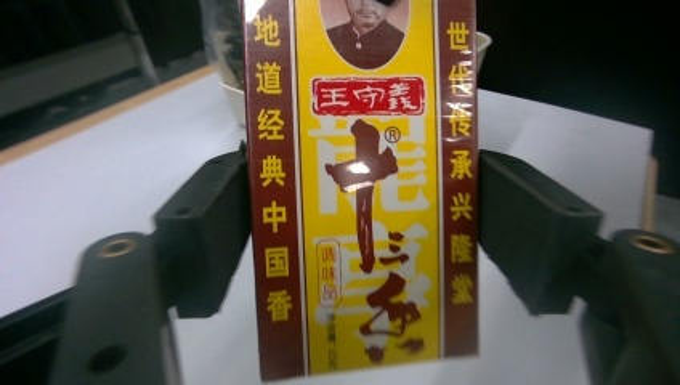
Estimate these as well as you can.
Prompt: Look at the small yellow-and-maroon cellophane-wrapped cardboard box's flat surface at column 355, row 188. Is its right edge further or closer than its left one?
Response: further

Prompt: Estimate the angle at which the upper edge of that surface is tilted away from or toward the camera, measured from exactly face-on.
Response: 0 deg

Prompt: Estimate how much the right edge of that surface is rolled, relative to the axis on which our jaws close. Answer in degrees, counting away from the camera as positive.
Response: 6

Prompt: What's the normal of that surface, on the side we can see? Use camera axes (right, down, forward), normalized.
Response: (0.10, 0.01, -0.99)

